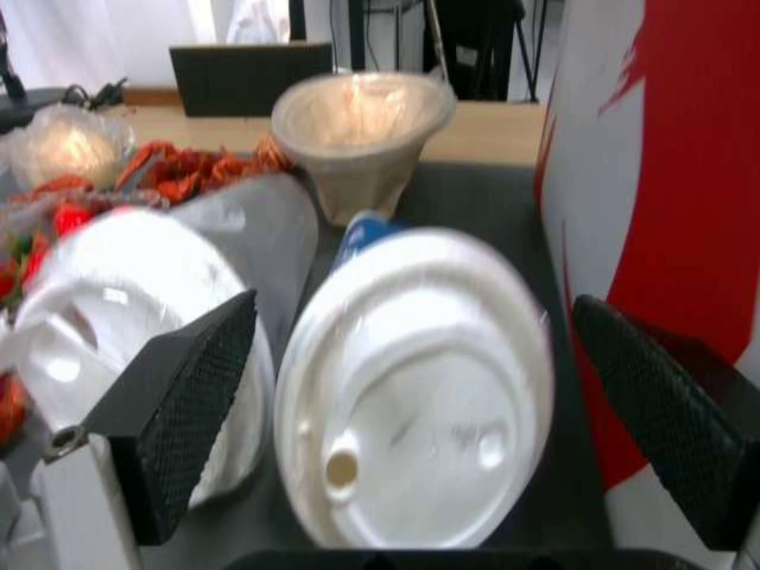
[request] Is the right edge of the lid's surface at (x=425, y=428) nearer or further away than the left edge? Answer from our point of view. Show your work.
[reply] Normal (right, down, forward): (0.15, 0.28, -0.95)
Result: further away
